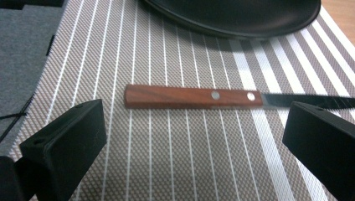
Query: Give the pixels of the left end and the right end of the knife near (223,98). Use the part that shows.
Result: (124,97) and (354,100)
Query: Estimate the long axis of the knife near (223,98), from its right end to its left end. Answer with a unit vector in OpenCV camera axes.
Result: [-0.98, -0.01, -0.22]
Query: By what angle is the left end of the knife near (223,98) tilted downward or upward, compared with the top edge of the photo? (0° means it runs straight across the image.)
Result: 1 degree upward
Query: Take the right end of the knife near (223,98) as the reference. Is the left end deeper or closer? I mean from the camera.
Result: closer
